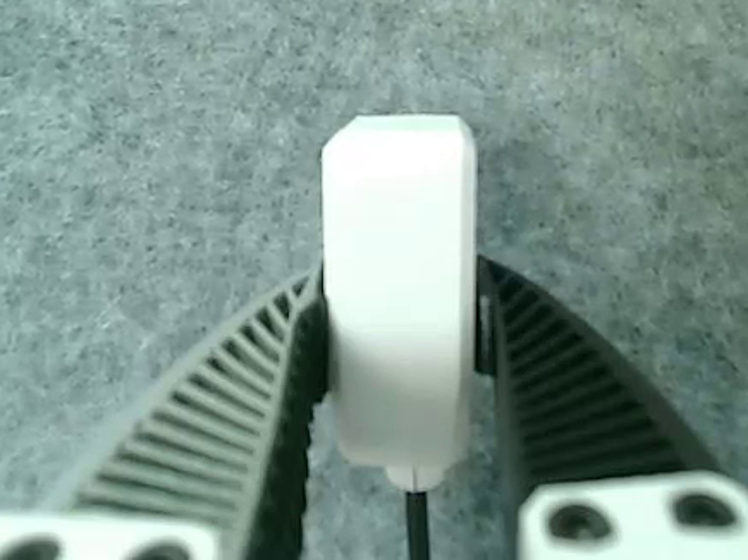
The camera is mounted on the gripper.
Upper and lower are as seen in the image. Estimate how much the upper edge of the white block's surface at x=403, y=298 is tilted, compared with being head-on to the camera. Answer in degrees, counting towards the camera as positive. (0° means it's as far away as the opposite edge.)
17

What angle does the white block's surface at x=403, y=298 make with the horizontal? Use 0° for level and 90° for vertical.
26 deg.

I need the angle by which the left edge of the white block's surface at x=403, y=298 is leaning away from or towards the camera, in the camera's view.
Away by 6 deg.

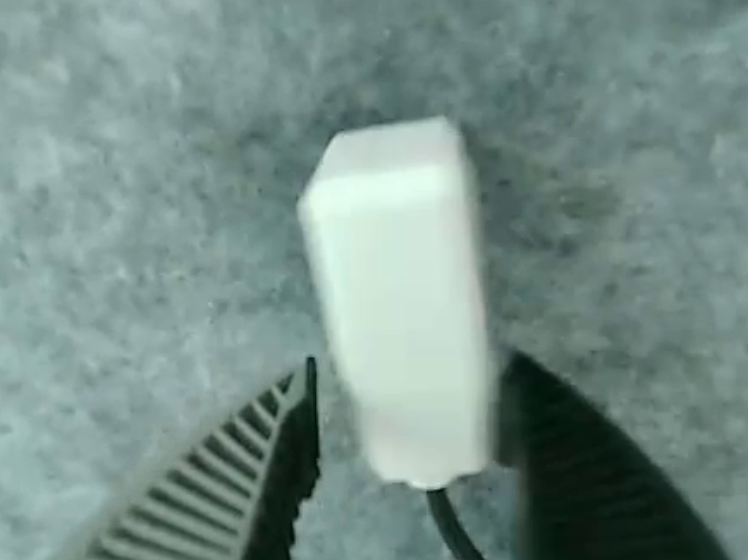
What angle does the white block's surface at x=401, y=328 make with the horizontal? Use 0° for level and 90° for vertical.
8 deg.

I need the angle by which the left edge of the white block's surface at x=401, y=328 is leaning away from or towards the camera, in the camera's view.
Away by 4 deg.

